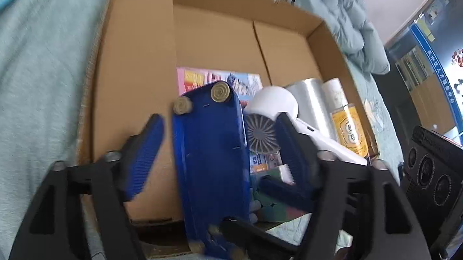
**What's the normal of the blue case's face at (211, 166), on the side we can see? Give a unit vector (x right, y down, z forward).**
[-0.50, -0.10, -0.86]

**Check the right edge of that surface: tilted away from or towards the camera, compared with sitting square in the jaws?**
Towards the camera

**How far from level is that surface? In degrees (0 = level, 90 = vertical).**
58 degrees

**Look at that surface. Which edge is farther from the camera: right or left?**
The left edge

